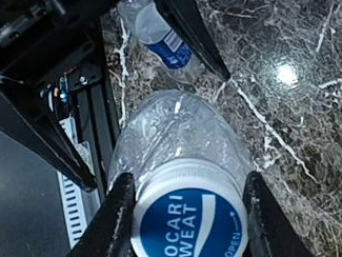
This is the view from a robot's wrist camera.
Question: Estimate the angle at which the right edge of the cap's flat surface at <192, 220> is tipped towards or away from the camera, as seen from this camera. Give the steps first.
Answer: Normal (right, down, forward): [0.01, 0.10, -1.00]
Result: away by 4 degrees

